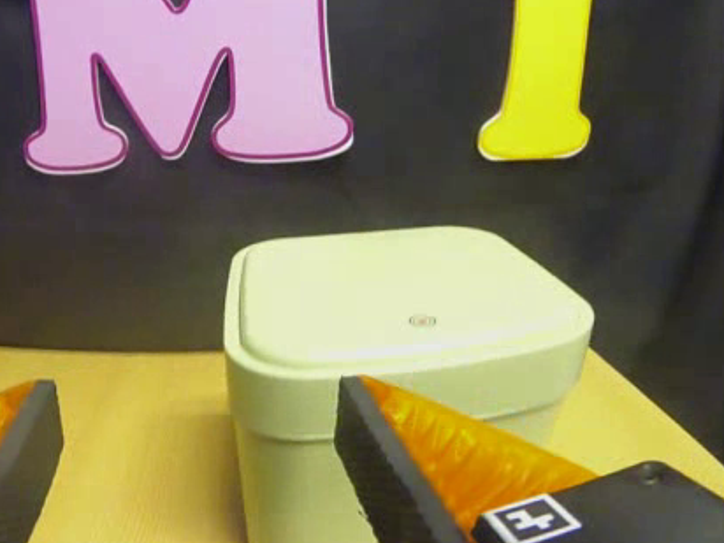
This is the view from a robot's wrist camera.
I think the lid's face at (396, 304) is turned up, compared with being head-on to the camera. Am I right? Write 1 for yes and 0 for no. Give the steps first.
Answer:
Normal (right, down, forward): x=-0.01, y=-0.91, z=-0.41
Result: 1
